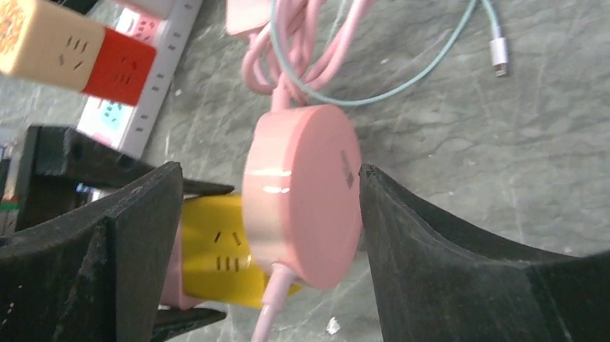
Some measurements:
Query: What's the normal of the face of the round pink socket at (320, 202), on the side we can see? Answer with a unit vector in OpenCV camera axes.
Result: [0.77, 0.01, -0.63]
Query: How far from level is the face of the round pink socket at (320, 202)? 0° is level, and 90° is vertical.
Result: 80 degrees
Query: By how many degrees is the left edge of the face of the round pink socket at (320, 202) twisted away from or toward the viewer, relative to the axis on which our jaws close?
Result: 48 degrees toward the viewer
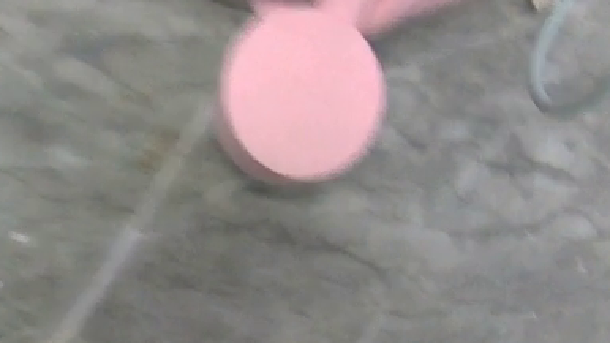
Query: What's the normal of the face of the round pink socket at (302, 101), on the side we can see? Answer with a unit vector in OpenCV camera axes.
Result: [0.32, -0.04, -0.95]
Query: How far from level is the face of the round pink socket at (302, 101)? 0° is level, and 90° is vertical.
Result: 3 degrees
